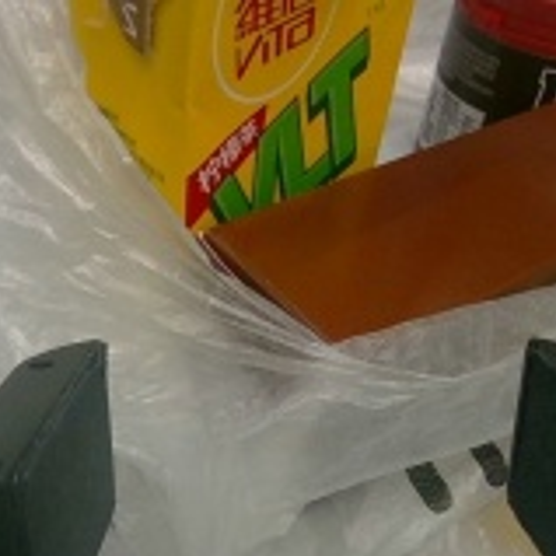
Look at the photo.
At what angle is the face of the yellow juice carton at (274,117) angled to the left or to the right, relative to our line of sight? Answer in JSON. {"direction": "right", "degrees": 43}
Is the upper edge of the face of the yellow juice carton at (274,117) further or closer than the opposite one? closer
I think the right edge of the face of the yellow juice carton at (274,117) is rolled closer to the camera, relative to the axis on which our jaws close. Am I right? no
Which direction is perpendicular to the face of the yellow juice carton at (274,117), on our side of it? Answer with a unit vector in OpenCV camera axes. (0.64, 0.48, -0.60)
